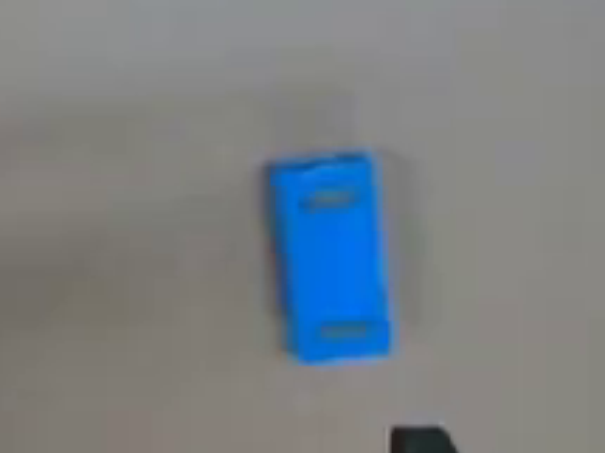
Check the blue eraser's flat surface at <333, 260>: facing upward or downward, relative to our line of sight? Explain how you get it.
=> Normal (right, down, forward): [0.16, 0.22, -0.96]
Result: down
